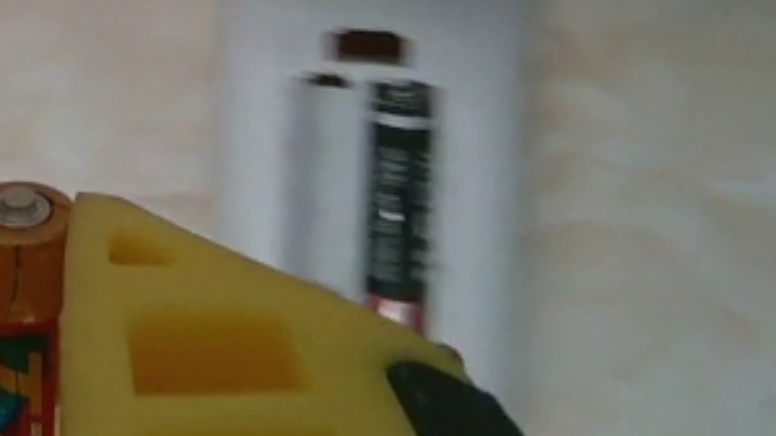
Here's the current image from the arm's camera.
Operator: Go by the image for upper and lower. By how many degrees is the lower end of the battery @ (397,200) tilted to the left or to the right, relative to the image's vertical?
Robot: Left by 3°
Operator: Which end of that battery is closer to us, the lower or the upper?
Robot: Upper
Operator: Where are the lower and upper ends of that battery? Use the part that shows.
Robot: (391,326) and (404,80)
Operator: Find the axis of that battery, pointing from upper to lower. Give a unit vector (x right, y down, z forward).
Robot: [-0.10, 0.96, 0.25]
